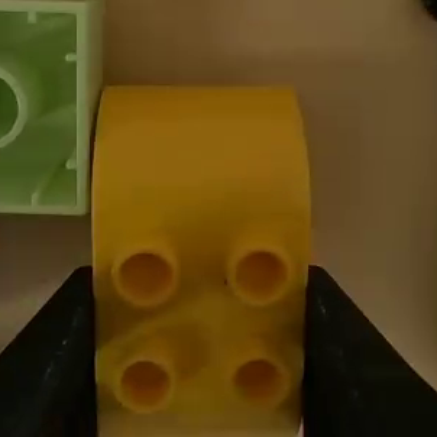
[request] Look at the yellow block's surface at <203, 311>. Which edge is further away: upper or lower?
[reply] The lower edge.
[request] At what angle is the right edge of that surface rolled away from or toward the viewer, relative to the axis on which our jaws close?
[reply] Away from the viewer by 1 degree.
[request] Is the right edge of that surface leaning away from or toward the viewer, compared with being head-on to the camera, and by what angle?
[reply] Away from the viewer by 2 degrees.
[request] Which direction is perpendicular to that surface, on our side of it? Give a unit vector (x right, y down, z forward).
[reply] x=0.07, y=0.25, z=-0.97
